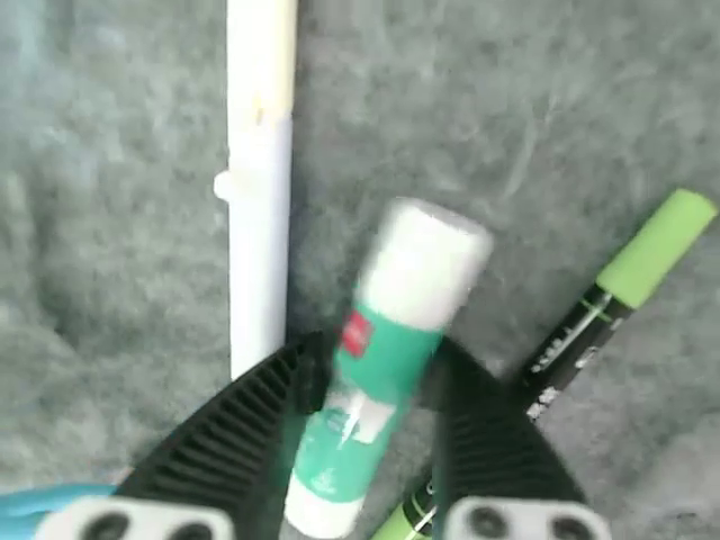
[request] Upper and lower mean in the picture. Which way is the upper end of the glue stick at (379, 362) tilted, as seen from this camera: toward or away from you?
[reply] Toward me
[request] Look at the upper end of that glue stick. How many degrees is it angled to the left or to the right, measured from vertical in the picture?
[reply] To the right by 23 deg
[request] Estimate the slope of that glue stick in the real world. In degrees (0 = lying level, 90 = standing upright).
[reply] 0 deg
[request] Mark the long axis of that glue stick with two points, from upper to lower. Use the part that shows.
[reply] (443, 208) and (307, 535)
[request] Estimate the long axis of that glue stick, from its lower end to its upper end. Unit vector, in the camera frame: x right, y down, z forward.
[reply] x=0.33, y=-0.88, z=-0.33
